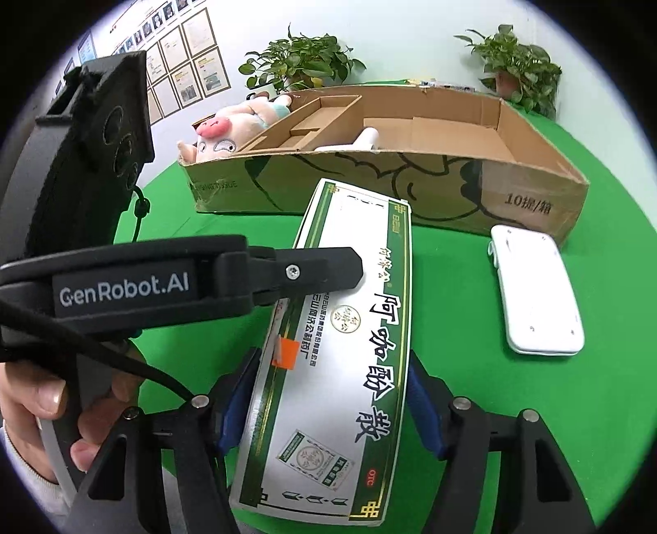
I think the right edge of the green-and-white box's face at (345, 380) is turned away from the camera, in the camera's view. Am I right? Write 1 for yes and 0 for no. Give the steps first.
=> Normal (right, down, forward): [0.17, -0.54, -0.82]
Result: 1
